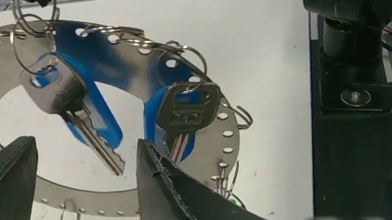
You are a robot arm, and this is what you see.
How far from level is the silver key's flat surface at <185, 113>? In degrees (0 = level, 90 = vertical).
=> 78°
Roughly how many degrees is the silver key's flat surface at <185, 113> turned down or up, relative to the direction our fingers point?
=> 25° up
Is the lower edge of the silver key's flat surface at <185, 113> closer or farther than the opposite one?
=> farther
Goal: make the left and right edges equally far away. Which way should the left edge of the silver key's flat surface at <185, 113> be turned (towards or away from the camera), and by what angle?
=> turn it 21° away from the camera
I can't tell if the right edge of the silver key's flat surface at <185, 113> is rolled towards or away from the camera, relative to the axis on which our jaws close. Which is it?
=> away from the camera
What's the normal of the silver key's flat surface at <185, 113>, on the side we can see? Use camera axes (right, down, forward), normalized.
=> x=0.34, y=0.45, z=-0.83
